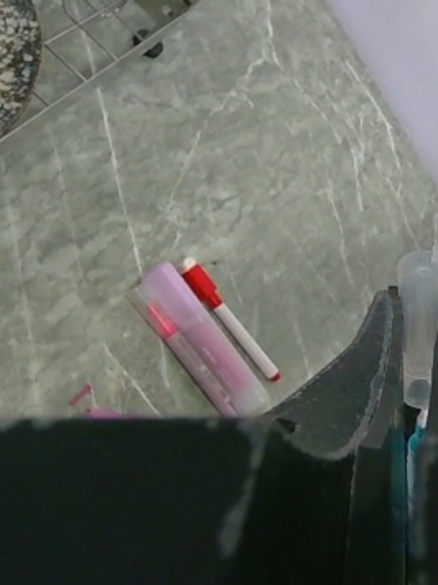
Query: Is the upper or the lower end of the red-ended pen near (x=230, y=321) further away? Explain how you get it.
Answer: Ends: upper (x=182, y=260); lower (x=277, y=380)
Axis, lower to upper (right, down, forward): x=-0.59, y=-0.78, z=-0.21
Result: the lower end
